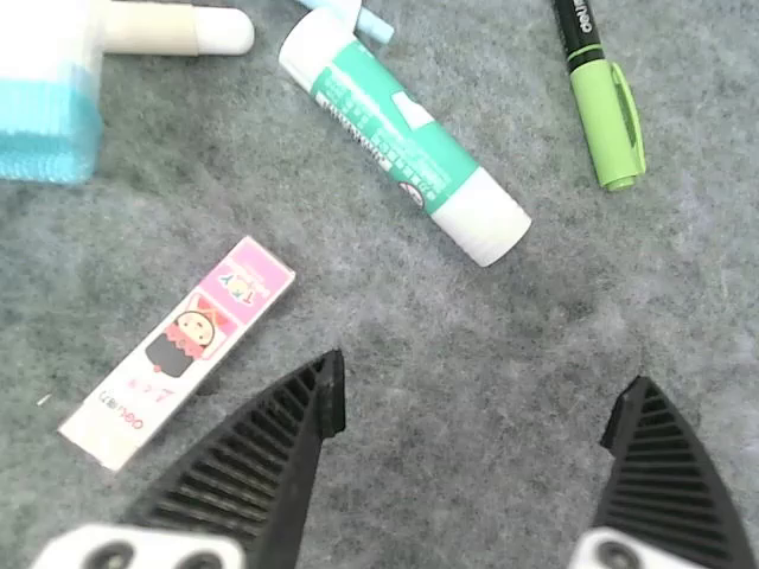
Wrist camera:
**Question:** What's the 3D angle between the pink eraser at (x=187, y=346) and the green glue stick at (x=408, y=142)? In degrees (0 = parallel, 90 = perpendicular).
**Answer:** 86°.

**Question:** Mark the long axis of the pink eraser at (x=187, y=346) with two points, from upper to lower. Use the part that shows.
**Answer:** (x=272, y=253) and (x=89, y=454)

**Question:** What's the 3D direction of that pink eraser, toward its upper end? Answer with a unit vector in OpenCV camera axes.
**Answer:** [0.61, -0.75, 0.26]

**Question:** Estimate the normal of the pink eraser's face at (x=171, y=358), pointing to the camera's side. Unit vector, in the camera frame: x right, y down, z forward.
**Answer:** [0.23, -0.14, -0.96]

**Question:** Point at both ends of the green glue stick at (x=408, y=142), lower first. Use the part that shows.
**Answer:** (x=511, y=247) and (x=295, y=26)

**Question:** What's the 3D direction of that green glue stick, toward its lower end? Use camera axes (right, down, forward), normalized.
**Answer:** [0.71, 0.70, 0.08]

